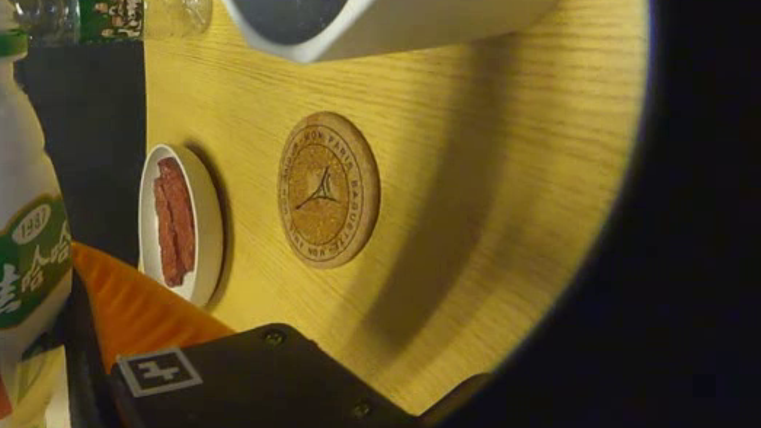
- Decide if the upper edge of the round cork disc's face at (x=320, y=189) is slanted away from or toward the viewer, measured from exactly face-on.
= toward the viewer
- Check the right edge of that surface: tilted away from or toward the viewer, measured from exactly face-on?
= toward the viewer
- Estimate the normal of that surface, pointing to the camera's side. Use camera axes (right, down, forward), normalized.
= [-0.76, 0.17, -0.63]
